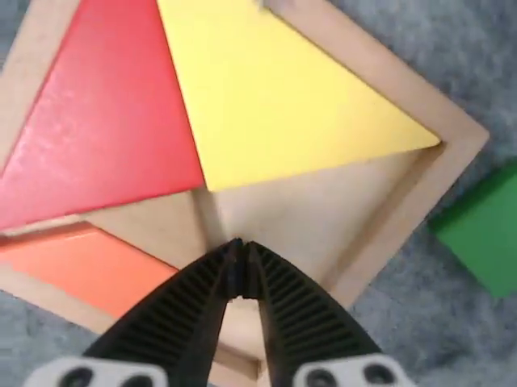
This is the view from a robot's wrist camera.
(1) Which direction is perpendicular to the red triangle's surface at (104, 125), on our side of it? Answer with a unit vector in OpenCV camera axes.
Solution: (0.05, 0.34, -0.94)
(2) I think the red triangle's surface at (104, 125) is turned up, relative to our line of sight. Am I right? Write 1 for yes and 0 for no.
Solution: 0
